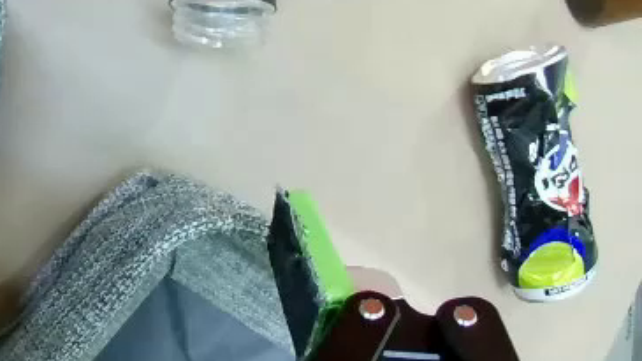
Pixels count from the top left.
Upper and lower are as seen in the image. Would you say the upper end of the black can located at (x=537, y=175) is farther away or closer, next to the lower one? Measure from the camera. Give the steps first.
Ends: upper (x=506, y=52); lower (x=558, y=300)
Axis, lower to upper (right, down, forward): [-0.30, -0.93, -0.23]
Result: closer

